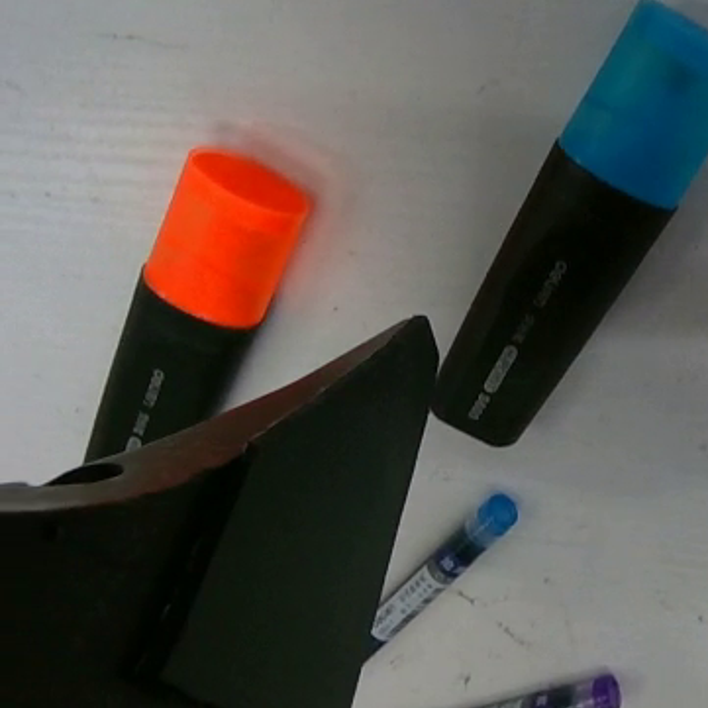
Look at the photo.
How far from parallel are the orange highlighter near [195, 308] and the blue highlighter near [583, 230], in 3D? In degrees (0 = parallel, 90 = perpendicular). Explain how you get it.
Ends: upper [256, 161]; lower [128, 469]
Axis, lower to upper (right, down, forward): [0.35, -0.69, -0.63]
Other ends: upper [705, 29]; lower [461, 431]
Other axis, lower to upper: [0.32, -0.70, -0.63]
Result: 2°

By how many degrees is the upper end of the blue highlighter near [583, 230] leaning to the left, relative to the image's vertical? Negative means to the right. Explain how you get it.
Ends: upper [705, 29]; lower [461, 431]
Result: -31

